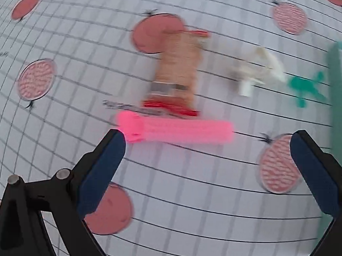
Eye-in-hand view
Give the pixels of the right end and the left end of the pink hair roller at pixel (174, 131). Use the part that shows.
(233, 132) and (116, 126)

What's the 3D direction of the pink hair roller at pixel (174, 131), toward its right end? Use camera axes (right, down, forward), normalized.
[1.00, 0.05, -0.04]

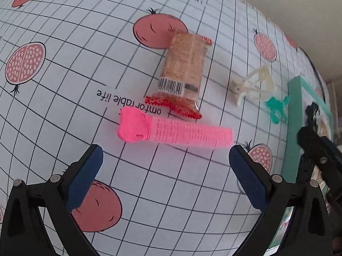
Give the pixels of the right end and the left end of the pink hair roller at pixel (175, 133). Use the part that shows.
(233, 140) and (117, 123)

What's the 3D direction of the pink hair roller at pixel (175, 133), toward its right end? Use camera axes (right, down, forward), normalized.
[0.94, 0.15, 0.29]

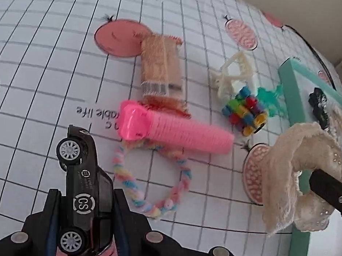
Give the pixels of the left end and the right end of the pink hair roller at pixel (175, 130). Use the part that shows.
(117, 117) and (232, 145)

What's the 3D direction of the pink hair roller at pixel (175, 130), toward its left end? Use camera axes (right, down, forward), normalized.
[-0.90, -0.20, -0.39]

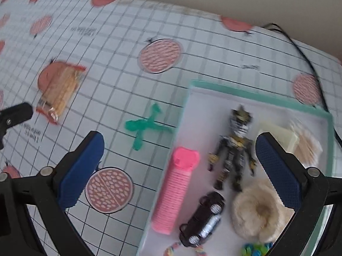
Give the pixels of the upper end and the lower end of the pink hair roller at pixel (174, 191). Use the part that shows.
(187, 148) and (159, 232)

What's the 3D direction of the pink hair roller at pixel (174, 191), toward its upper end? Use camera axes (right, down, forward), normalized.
[0.31, -0.94, 0.15]

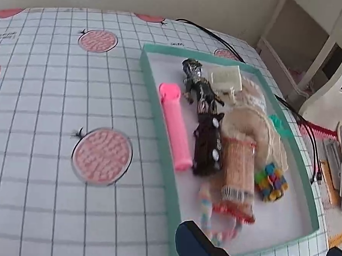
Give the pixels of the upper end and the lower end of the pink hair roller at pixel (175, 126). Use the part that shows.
(166, 82) and (182, 170)

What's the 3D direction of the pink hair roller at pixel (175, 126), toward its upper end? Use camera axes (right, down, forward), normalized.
[-0.14, -0.84, 0.53]

